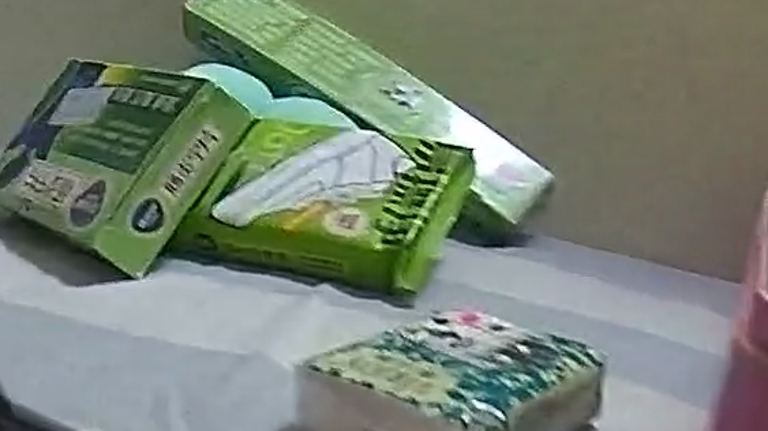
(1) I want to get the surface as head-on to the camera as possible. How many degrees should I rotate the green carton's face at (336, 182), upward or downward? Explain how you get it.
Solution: Normal (right, down, forward): (-0.04, -0.69, -0.72)
Result: Turn it 45° down.
